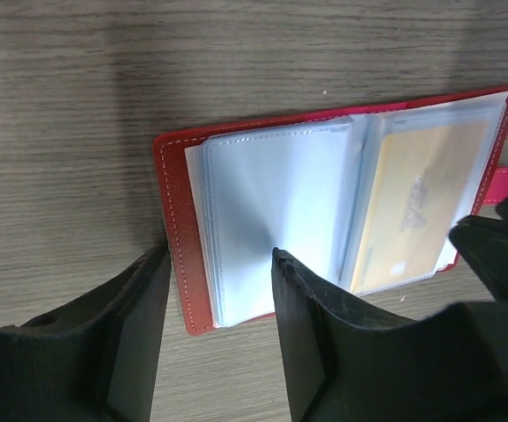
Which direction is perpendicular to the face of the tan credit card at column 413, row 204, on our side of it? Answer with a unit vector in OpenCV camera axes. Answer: (0.29, 0.51, -0.81)
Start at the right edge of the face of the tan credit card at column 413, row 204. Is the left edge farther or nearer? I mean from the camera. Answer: Nearer
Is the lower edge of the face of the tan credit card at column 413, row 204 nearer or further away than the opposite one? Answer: Further away
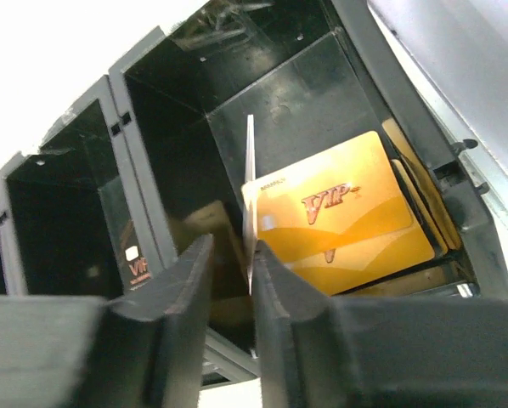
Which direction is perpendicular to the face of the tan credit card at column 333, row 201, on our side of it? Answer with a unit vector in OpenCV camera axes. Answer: (-0.43, -0.11, -0.90)
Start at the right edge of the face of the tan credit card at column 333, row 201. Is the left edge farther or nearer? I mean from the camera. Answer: Farther
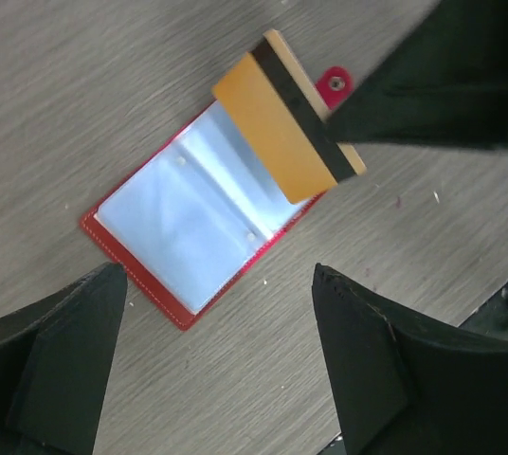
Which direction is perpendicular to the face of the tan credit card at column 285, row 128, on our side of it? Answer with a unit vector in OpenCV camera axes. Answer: (-0.50, 0.51, -0.70)
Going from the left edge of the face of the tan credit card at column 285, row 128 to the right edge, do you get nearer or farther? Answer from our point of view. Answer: Nearer
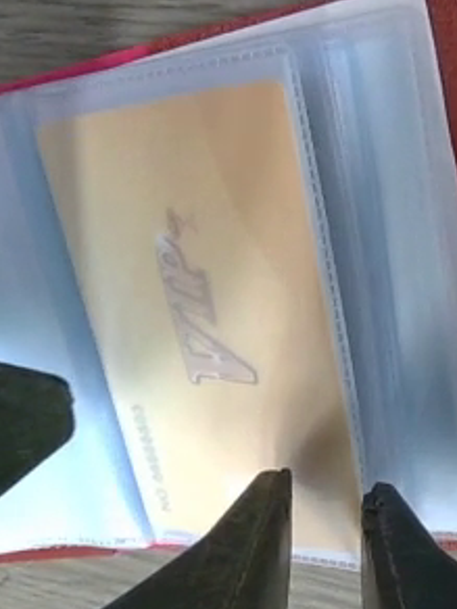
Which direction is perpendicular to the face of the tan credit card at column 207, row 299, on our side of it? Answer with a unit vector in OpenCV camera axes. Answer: (-0.45, 0.26, -0.86)
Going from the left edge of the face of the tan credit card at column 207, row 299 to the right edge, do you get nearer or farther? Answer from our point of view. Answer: Nearer
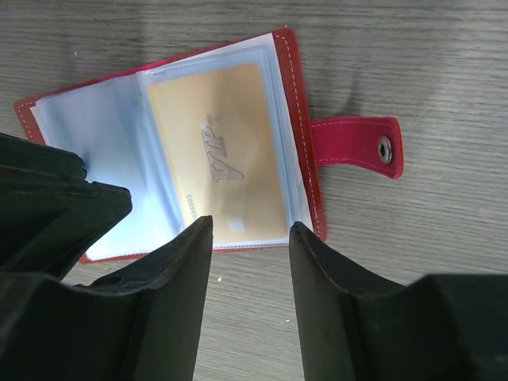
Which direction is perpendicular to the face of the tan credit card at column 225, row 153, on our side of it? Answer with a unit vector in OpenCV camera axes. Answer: (-0.20, 0.37, -0.91)
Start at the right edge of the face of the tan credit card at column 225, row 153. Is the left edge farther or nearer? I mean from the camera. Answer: Farther
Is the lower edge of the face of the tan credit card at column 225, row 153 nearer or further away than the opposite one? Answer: Further away
